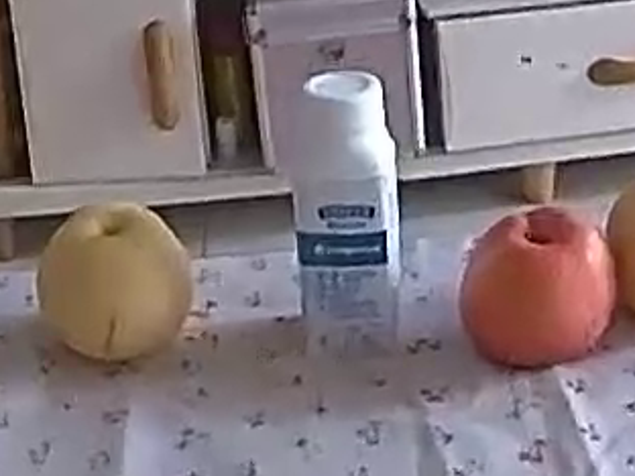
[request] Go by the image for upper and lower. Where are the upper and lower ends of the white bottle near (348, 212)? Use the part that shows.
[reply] (339, 72) and (354, 352)
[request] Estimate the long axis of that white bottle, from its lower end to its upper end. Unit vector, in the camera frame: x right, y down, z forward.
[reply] (-0.06, -0.94, -0.34)
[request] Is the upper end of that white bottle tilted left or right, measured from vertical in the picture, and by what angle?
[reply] 3 deg left
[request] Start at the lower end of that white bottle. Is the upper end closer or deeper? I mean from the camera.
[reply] Closer
